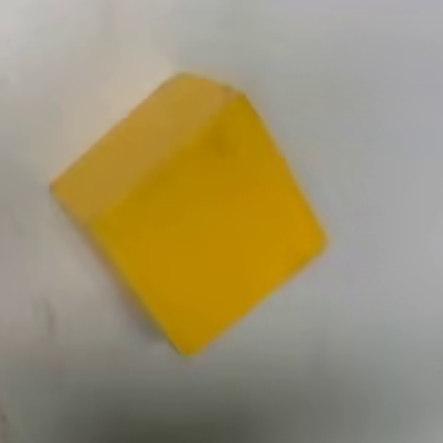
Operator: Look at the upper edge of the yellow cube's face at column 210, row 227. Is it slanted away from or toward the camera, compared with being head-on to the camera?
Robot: Toward the camera.
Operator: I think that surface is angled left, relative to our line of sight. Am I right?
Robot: No.
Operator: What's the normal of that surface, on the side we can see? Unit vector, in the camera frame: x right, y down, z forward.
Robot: x=0.38, y=0.20, z=-0.90
